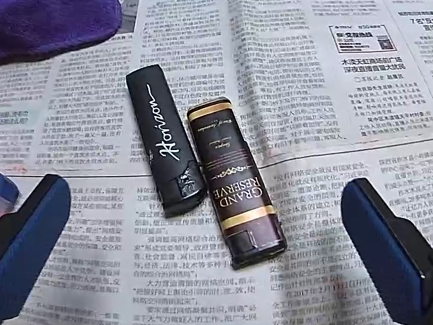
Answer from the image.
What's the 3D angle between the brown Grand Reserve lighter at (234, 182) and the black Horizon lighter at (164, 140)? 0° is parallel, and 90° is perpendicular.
3 deg
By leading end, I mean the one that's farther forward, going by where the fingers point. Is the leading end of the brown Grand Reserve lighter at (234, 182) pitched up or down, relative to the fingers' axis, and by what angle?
up by 37 deg
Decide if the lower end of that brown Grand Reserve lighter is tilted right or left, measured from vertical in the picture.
right
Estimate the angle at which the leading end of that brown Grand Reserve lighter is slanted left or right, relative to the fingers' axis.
left by 19 deg
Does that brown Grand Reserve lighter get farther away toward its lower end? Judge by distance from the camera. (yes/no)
no
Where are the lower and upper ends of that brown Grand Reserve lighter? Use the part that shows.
(262, 262) and (206, 102)
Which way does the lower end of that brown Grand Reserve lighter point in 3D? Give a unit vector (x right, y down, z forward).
[0.28, 0.87, -0.41]
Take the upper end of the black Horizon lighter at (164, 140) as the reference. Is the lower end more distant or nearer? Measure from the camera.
nearer
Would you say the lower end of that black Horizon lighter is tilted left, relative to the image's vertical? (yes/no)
no
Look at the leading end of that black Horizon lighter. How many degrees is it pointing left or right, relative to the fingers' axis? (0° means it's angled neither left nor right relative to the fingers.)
left by 22 deg
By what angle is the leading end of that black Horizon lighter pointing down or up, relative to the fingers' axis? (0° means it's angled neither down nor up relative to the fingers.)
up by 36 deg
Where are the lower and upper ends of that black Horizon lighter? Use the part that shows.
(188, 212) and (143, 67)
